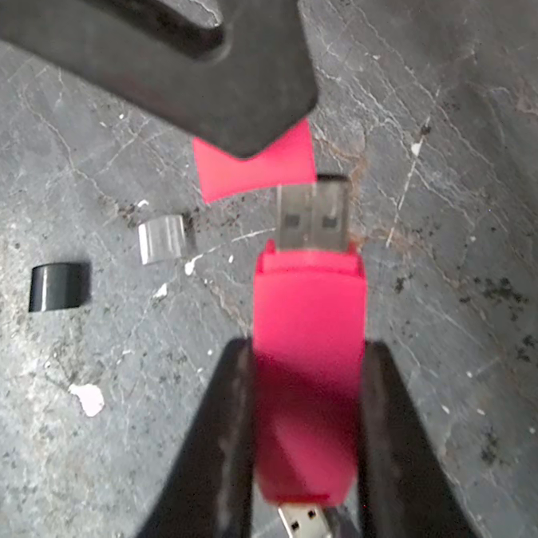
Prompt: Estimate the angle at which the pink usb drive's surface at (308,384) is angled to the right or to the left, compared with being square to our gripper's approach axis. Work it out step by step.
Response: Normal (right, down, forward): (-0.06, 0.41, -0.91)
Fingers: (0.07, -0.72, 0.69)
Result: 1° right

